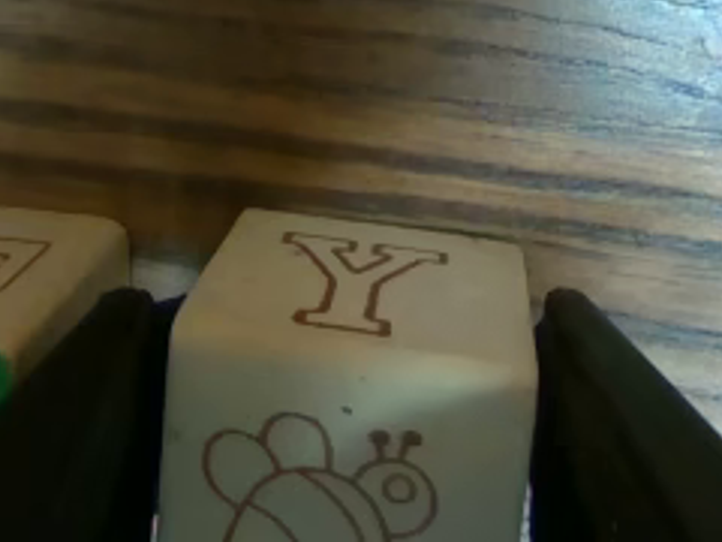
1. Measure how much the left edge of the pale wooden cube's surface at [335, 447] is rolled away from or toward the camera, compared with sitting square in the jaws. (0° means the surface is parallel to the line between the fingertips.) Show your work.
Normal (right, down, forward): [-0.07, 0.37, -0.93]
Line between the fingertips: [1.00, 0.00, 0.04]
Result: 6° away
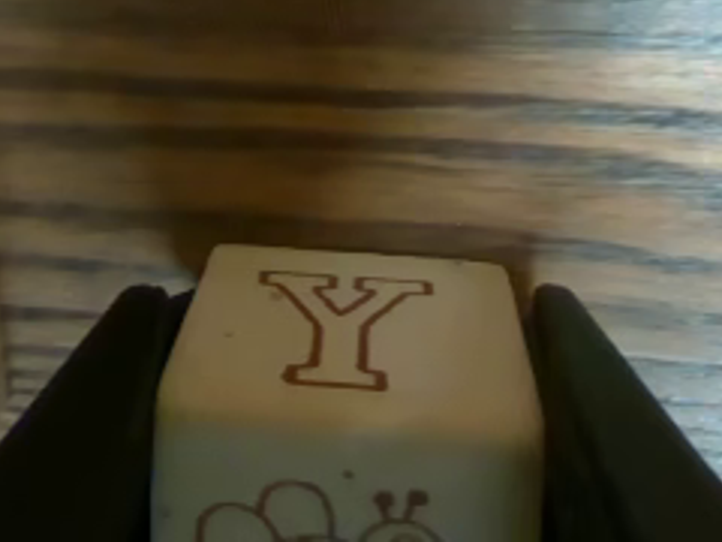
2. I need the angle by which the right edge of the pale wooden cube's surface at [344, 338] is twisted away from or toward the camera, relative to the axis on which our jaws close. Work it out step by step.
Normal (right, down, forward): [0.06, -0.87, -0.49]
Line between the fingertips: [1.00, 0.00, 0.04]
Result: 2° away
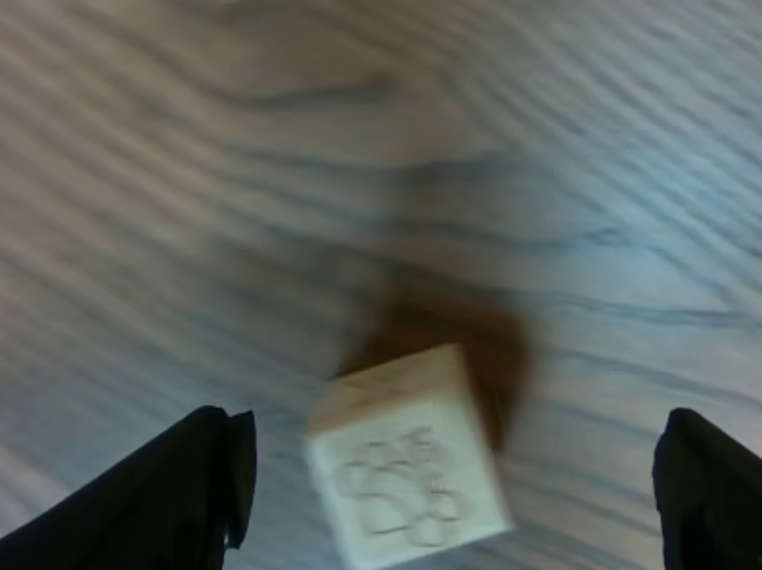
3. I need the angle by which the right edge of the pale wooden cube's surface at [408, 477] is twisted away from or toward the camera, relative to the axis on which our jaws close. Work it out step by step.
Normal (right, down, forward): [-0.09, 0.16, -0.98]
Line between the fingertips: [1.00, 0.01, -0.08]
Result: 0°
